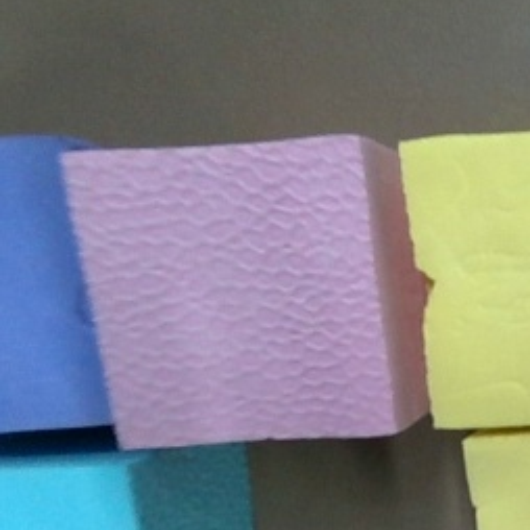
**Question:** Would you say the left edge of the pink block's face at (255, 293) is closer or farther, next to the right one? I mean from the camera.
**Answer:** Farther

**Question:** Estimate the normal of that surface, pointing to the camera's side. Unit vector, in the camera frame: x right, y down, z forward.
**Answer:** [-0.44, -0.01, -0.90]

